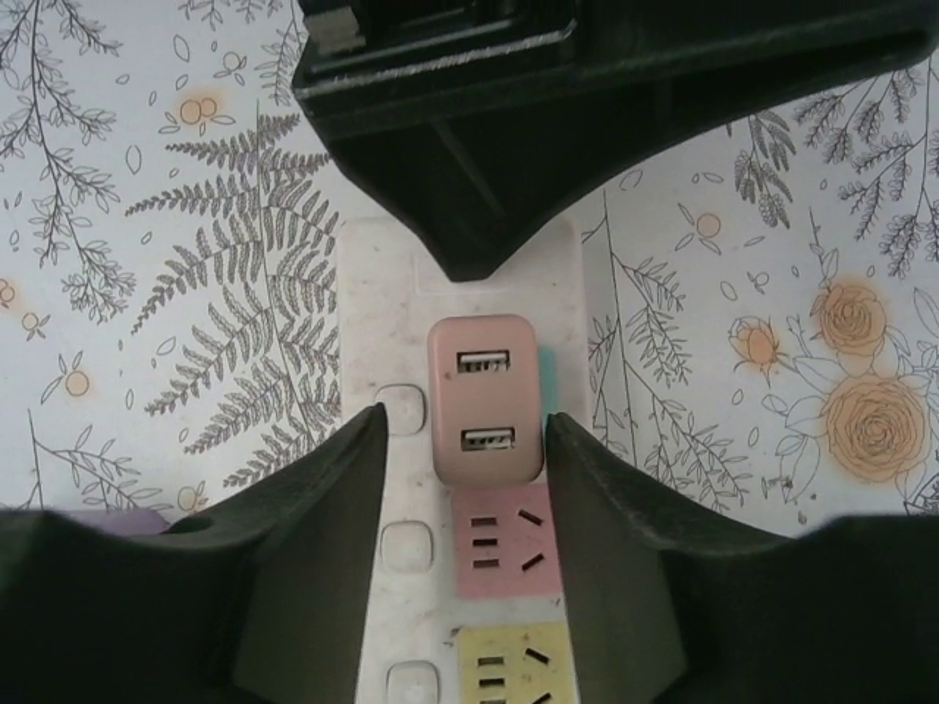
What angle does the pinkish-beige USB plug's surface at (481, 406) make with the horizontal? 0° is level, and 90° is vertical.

2°.

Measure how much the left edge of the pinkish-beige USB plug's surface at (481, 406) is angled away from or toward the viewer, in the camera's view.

3° toward.

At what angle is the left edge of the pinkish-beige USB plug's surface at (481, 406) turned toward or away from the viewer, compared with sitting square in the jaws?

2° toward.

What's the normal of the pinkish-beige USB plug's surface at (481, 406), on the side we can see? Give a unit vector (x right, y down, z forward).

[0.03, -0.09, -1.00]

